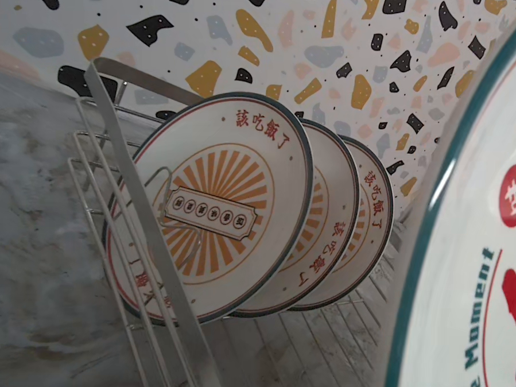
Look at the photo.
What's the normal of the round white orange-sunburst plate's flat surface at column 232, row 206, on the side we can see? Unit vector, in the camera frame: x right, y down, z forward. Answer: x=-0.54, y=-0.40, z=-0.74
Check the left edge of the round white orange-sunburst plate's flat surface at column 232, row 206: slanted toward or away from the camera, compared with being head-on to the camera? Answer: away
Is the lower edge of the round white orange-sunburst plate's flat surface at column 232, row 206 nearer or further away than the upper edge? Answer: nearer
